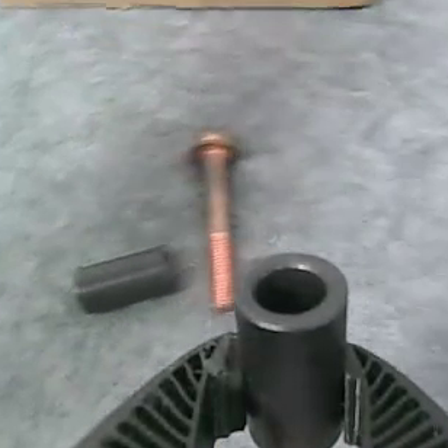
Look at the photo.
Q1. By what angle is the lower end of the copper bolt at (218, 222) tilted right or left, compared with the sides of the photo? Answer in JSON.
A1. {"direction": "right", "degrees": 4}

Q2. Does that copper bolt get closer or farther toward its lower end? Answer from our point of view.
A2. Closer

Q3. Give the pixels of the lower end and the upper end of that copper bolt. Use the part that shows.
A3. (224, 310) and (212, 132)

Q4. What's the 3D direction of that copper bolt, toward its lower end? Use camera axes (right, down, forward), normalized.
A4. x=0.05, y=0.89, z=-0.44

